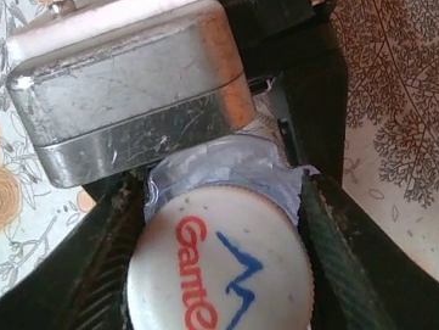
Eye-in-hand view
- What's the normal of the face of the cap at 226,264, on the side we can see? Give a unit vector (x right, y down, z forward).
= (-0.03, -0.09, -1.00)
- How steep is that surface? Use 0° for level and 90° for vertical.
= 14 degrees
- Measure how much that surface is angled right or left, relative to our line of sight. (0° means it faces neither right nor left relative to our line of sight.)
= left by 1 degree
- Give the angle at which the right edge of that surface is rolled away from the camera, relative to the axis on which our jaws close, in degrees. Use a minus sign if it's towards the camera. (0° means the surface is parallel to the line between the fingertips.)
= -2
